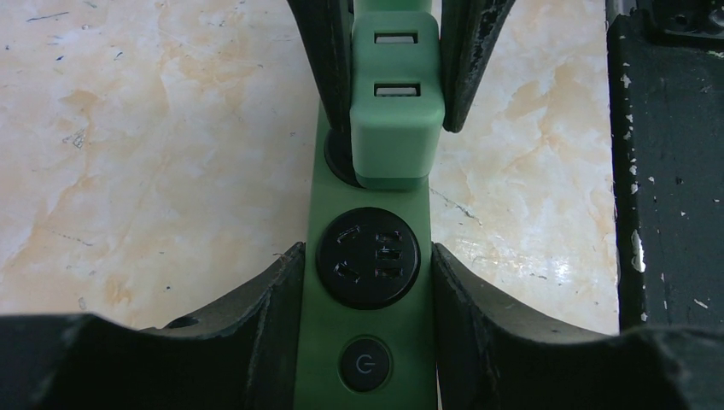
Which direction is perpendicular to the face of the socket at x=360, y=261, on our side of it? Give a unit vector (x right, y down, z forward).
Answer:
(-0.04, -0.40, -0.92)
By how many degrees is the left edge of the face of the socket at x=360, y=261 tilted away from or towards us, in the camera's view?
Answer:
away by 2 deg
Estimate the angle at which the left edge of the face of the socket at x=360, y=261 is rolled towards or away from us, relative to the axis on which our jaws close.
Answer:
away by 1 deg
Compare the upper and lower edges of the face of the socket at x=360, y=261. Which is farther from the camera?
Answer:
upper
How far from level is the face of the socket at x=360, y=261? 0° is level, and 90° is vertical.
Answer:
0 deg
